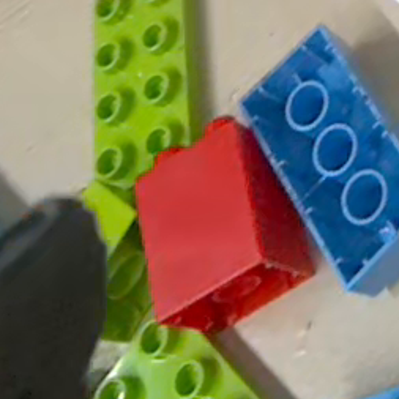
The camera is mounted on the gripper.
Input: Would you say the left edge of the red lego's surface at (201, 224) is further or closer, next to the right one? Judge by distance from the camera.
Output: Further
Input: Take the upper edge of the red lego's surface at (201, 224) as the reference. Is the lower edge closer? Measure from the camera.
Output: Yes
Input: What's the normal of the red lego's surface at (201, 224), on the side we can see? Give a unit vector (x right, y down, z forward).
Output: (-0.53, -0.19, -0.82)
